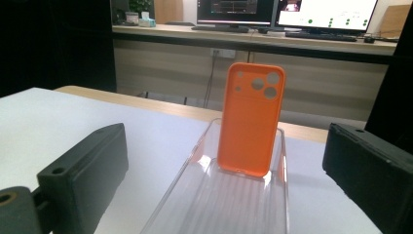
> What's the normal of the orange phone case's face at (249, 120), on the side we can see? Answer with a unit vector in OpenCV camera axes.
[-0.26, 0.17, -0.95]
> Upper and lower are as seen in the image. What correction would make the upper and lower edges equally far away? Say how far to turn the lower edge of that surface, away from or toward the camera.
turn it toward the camera by 11°
